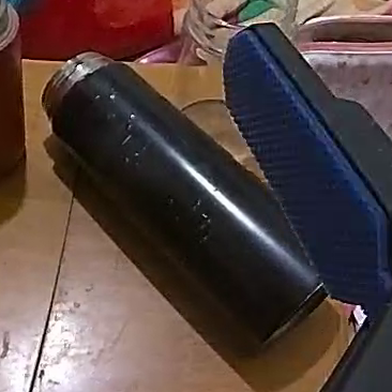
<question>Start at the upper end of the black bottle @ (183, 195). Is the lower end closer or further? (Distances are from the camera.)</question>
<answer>closer</answer>
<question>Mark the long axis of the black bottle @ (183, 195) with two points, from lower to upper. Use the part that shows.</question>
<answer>(301, 320) and (64, 66)</answer>
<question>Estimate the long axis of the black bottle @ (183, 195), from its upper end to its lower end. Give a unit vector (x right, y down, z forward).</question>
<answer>x=0.63, y=0.68, z=-0.36</answer>
